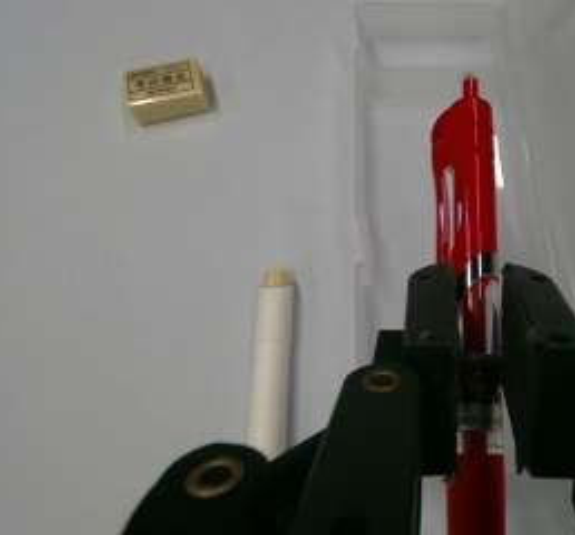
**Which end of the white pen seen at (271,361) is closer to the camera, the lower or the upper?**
Lower.

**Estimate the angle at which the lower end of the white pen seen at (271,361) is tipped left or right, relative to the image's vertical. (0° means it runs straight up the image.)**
Left by 4 degrees.

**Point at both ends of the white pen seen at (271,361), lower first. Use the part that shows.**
(264,458) and (277,270)

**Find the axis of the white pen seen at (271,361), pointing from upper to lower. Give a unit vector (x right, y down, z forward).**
x=-0.06, y=0.94, z=-0.33

